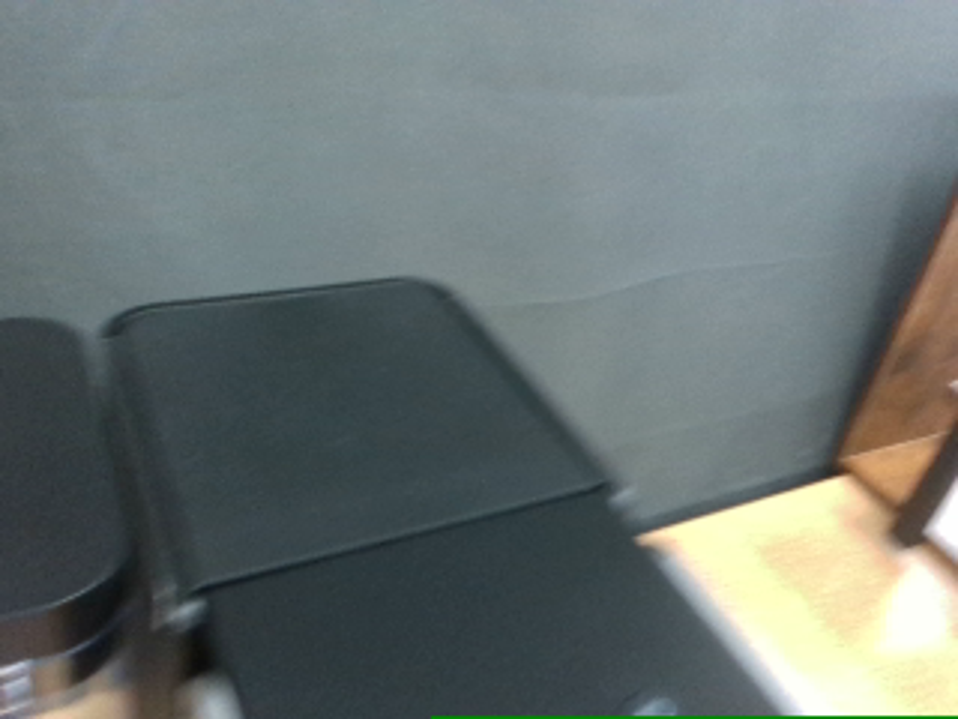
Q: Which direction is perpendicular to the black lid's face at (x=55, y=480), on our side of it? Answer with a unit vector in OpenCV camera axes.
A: [0.15, -0.83, -0.54]
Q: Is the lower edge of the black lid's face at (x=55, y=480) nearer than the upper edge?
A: yes
